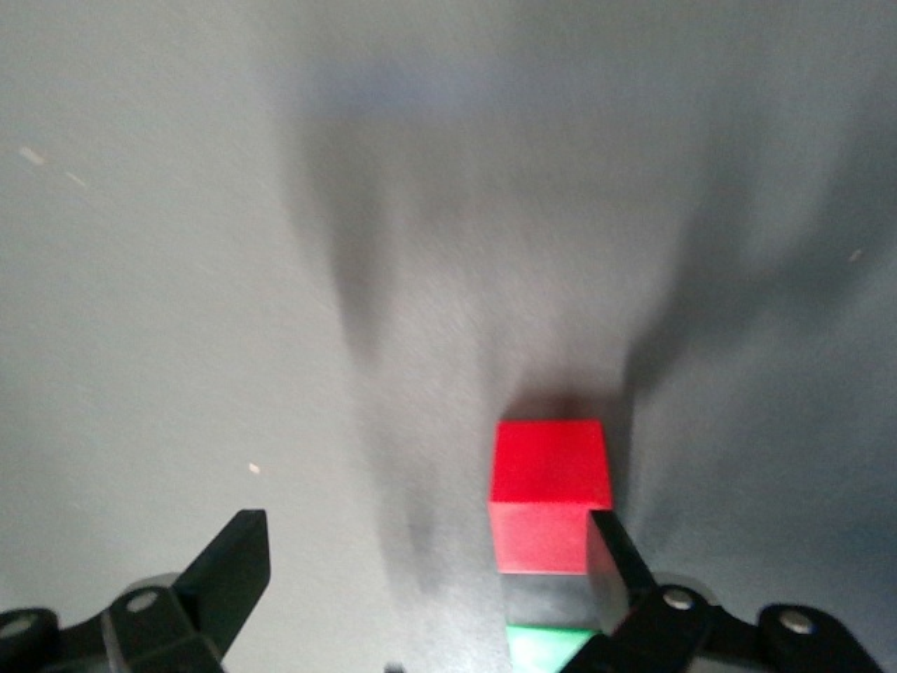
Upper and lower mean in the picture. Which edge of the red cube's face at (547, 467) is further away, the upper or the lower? upper
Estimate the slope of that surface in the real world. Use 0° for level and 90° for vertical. 87 deg
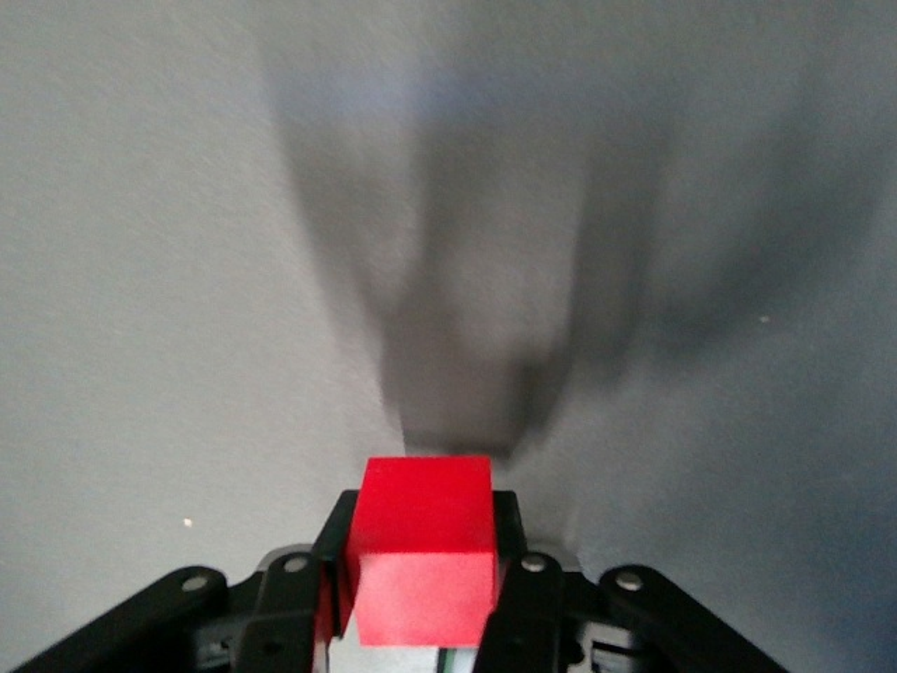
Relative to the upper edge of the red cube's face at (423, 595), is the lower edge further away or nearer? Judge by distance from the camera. further away
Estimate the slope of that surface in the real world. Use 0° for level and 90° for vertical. 13 deg
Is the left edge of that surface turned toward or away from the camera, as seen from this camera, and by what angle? 4 deg away
